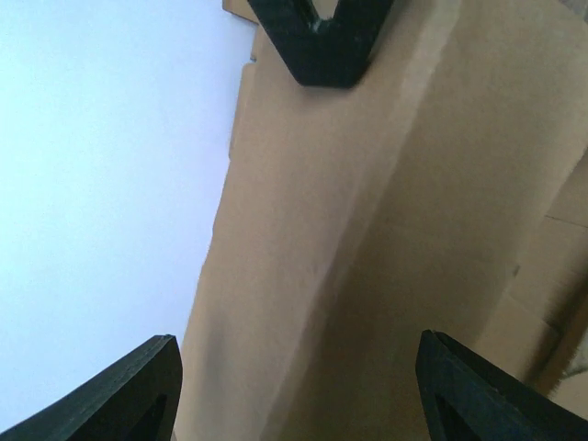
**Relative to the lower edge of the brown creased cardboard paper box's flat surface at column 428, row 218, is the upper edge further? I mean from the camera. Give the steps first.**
Normal (right, down, forward): [0.32, 0.39, -0.86]
Result: No

